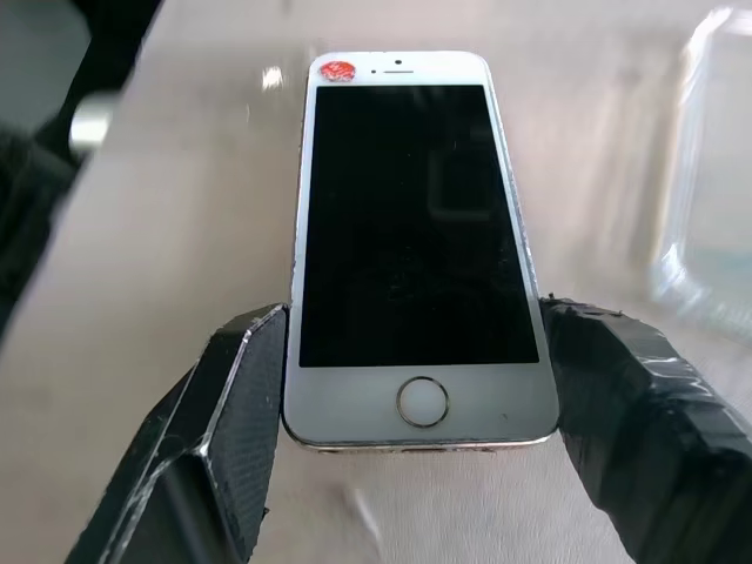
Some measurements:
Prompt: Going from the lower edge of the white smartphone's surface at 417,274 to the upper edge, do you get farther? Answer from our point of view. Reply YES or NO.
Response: YES

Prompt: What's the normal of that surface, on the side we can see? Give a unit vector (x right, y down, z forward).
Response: (-0.01, -0.50, -0.87)

